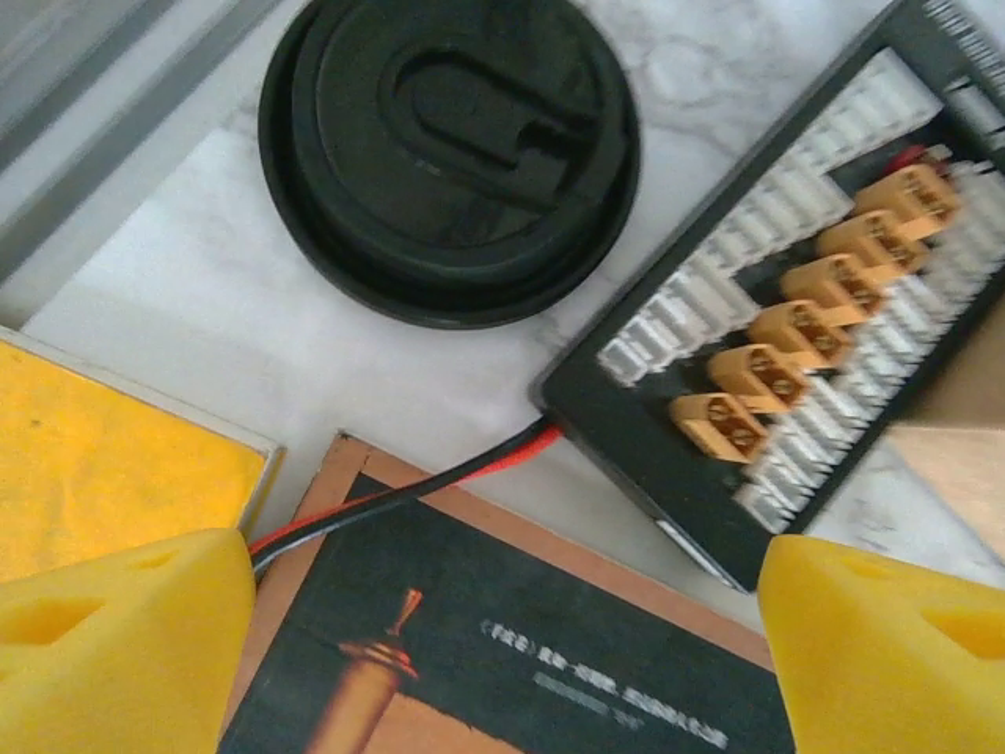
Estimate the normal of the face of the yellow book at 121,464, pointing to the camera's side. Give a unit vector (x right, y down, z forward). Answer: x=0.07, y=-0.04, z=-1.00
